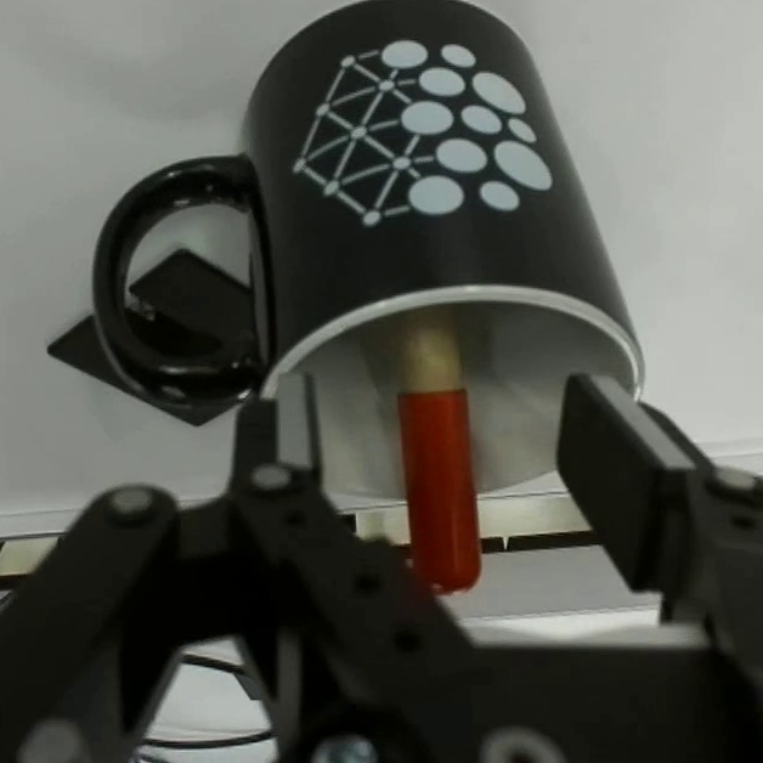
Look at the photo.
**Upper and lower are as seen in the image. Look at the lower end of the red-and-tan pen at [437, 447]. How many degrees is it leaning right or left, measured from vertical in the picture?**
right by 6°

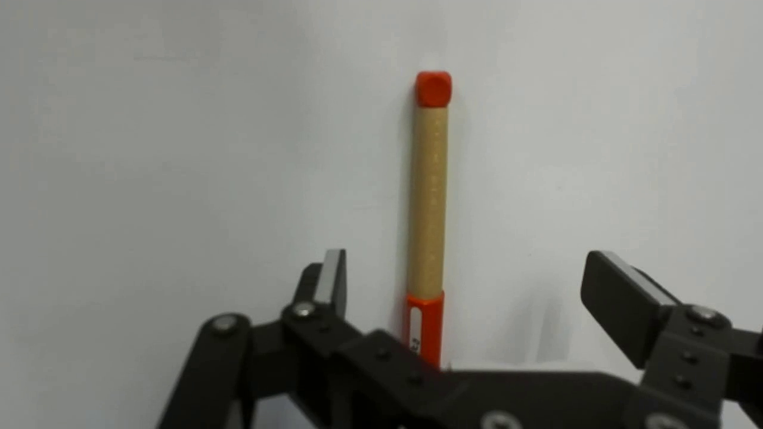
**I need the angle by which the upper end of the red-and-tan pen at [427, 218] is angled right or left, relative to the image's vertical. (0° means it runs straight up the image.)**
right by 2°

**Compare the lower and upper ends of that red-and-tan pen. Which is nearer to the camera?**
upper

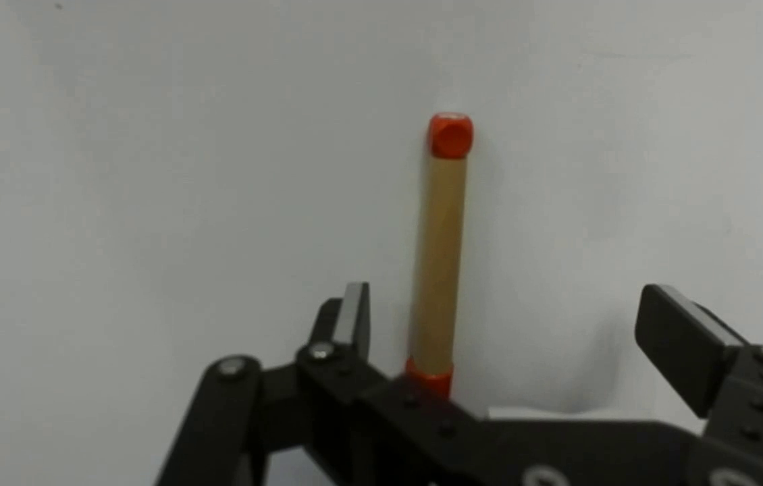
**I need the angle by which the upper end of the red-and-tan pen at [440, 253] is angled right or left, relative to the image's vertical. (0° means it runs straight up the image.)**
right by 5°

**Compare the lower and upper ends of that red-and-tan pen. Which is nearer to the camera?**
upper

